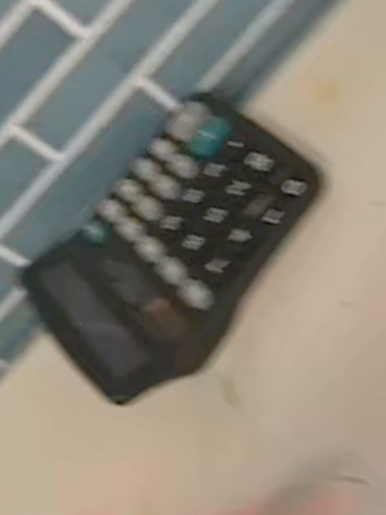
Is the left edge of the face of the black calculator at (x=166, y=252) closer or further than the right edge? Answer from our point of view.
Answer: Further.
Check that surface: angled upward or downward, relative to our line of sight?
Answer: Upward.
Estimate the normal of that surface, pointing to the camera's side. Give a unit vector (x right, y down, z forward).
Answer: x=-0.54, y=-0.42, z=-0.73
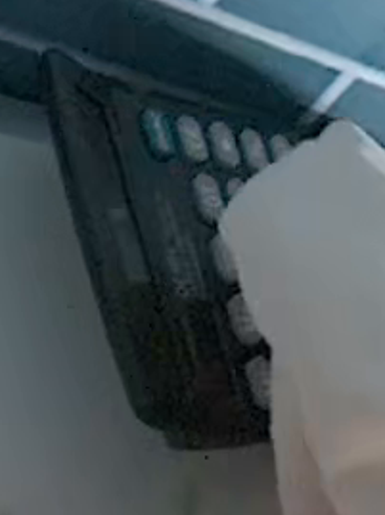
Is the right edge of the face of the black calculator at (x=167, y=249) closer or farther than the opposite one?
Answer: Farther.
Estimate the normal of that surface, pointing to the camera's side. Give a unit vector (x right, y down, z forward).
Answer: x=0.54, y=-0.43, z=-0.73
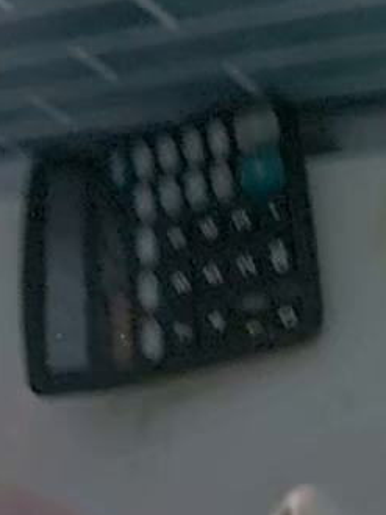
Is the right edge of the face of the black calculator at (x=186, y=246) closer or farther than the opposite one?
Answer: Closer.
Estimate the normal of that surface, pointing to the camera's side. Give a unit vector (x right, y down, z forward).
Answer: x=-0.40, y=-0.25, z=-0.88
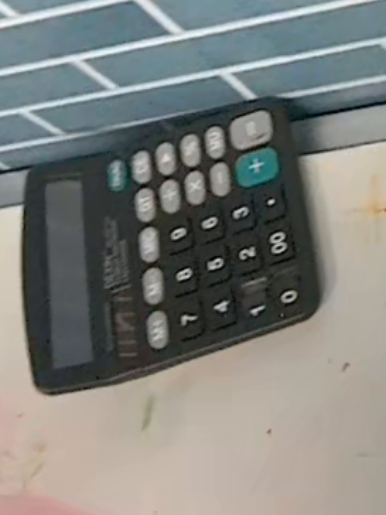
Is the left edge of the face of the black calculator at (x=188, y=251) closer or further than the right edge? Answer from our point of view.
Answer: Further.
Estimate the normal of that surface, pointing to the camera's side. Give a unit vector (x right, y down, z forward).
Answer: x=-0.36, y=-0.26, z=-0.90
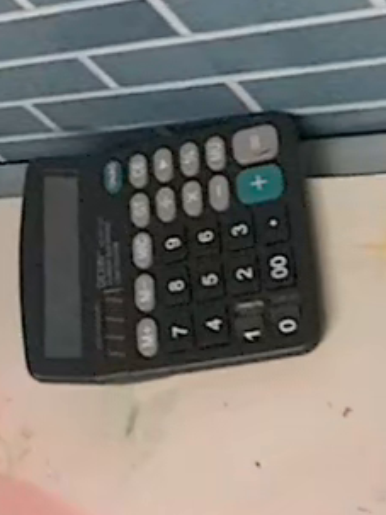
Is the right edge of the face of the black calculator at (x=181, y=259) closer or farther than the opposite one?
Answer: Closer.
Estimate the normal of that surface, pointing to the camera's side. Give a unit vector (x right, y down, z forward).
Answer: x=-0.31, y=-0.33, z=-0.89
